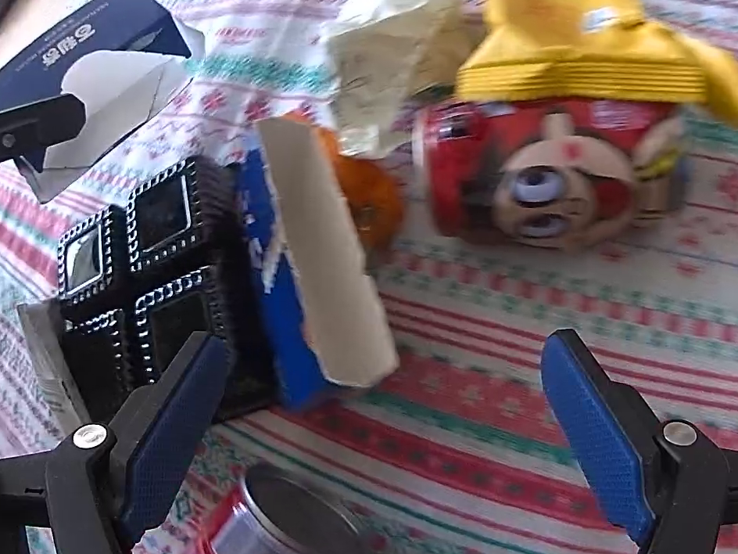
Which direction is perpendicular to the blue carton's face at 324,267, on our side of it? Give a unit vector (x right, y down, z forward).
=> x=0.30, y=-0.40, z=-0.86
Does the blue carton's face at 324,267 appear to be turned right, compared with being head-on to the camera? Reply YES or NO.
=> YES
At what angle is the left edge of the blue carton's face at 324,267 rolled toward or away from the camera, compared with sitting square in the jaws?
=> Toward by 19°
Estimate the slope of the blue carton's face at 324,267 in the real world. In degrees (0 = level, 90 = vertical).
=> 39°
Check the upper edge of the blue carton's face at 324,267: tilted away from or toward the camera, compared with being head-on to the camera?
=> Away
